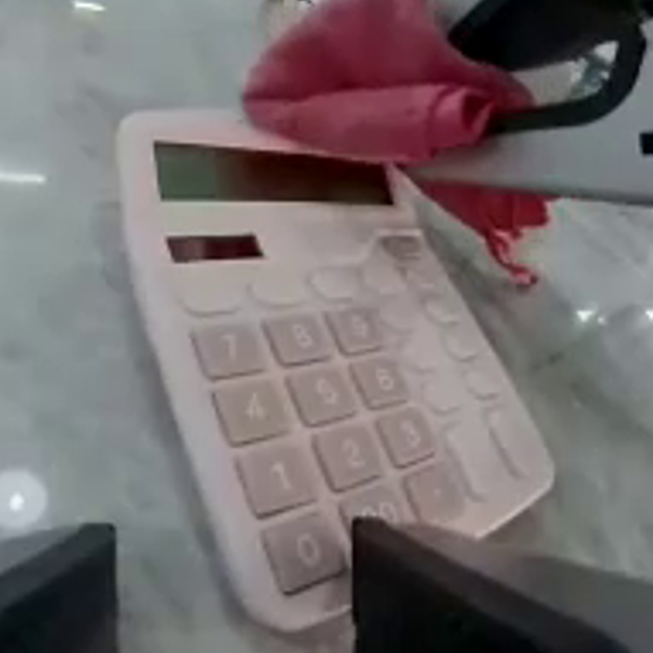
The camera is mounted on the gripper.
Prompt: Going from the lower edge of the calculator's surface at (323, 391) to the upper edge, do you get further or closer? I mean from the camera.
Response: Further.

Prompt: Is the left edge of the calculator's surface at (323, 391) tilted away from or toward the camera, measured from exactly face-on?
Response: Toward.

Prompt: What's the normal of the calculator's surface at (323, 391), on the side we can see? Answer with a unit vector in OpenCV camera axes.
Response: (0.49, -0.51, -0.71)

